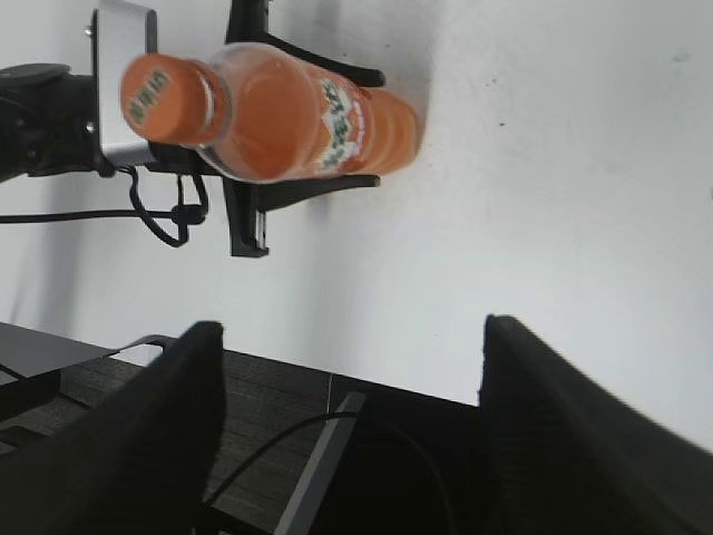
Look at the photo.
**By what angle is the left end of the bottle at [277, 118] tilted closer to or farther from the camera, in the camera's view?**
53 deg closer

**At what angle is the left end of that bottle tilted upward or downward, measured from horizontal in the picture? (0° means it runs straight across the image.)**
11 deg up

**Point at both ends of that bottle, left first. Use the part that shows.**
[121, 88] and [417, 145]

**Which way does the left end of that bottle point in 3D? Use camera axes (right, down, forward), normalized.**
[-0.54, 0.10, -0.83]

